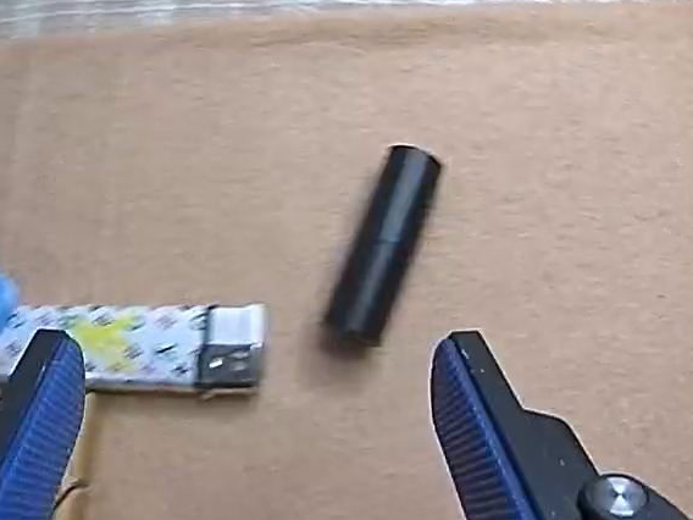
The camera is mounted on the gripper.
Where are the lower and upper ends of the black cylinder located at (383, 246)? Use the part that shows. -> (345, 342) and (419, 149)
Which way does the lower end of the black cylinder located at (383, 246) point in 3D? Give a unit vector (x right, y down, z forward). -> x=-0.36, y=0.92, z=-0.17
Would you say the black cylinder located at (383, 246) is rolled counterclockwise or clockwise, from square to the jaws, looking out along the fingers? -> CW
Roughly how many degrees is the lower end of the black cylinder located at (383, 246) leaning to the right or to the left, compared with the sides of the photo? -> 21° left
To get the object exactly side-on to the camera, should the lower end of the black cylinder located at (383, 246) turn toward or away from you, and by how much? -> Turn it 12° away from me
